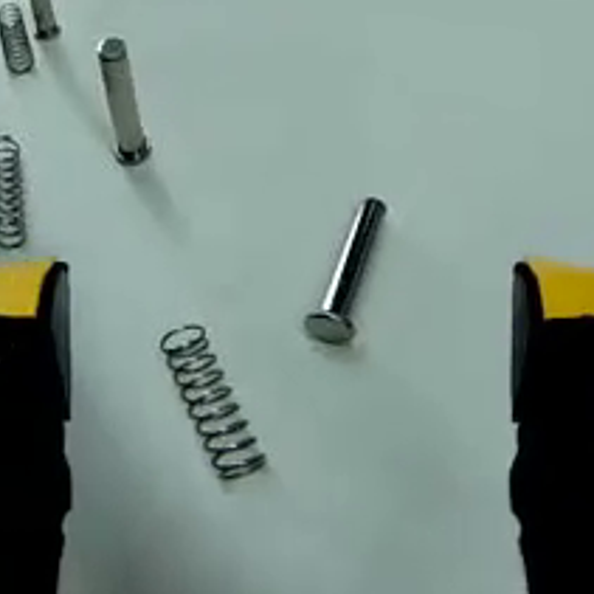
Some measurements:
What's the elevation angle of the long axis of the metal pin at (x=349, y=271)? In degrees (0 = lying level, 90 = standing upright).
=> 6 degrees.
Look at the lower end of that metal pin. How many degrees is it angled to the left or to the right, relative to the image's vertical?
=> To the left by 19 degrees.
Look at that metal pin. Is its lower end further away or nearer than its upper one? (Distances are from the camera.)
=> Nearer.
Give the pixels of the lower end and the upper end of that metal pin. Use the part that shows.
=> (x=324, y=342) and (x=373, y=198)
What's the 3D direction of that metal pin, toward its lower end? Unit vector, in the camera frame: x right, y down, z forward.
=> x=-0.31, y=0.77, z=-0.56
